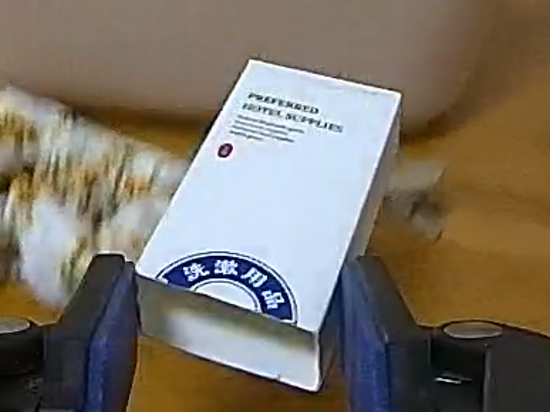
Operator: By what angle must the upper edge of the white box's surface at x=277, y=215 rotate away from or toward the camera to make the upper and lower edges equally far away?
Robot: turn it toward the camera by 42 degrees
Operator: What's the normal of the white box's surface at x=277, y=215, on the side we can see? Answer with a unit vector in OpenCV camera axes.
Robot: (0.08, -0.68, -0.73)
